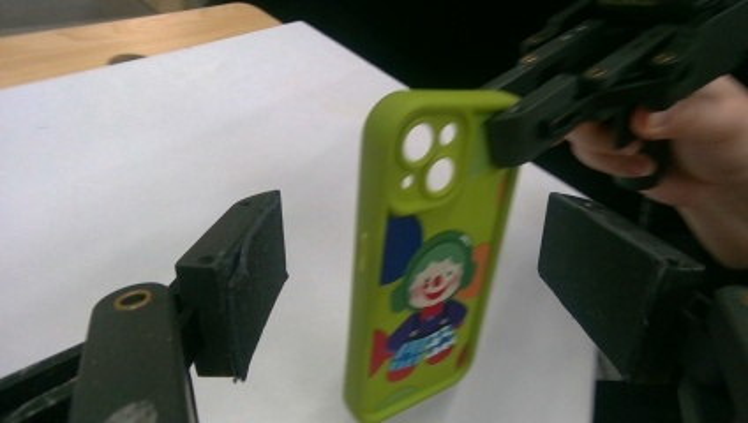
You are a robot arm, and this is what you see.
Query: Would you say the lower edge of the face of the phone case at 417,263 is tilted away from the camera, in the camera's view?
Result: yes
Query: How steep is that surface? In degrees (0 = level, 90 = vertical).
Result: 64°
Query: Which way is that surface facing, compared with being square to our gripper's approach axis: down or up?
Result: down
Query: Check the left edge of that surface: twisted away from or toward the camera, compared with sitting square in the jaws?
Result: toward
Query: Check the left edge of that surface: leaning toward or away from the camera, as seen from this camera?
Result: toward
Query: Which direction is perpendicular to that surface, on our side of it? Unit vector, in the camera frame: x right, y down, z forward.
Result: [0.53, 0.39, -0.76]
